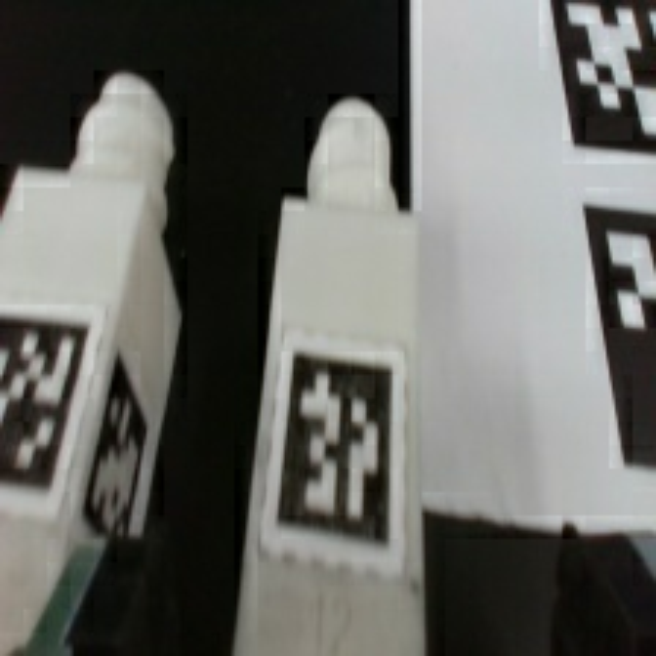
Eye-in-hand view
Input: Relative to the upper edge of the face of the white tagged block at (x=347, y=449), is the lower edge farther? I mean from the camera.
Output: Nope.
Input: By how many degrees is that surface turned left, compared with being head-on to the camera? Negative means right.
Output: -2
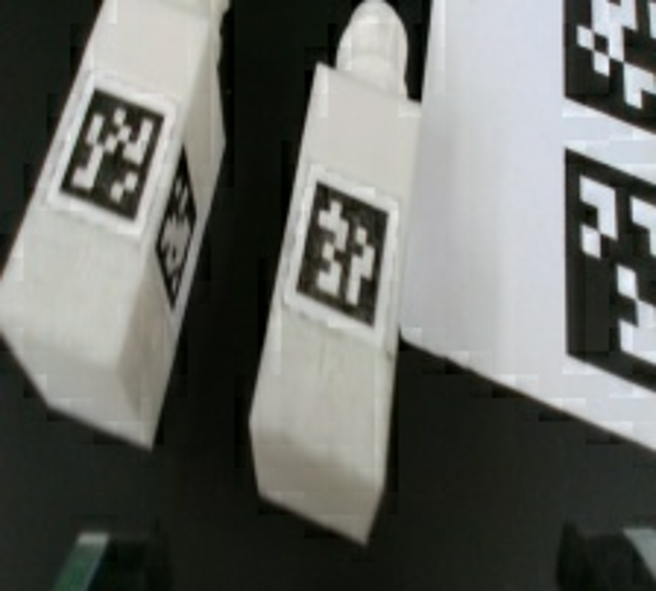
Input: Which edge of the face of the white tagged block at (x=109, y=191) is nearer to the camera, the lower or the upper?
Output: Lower.
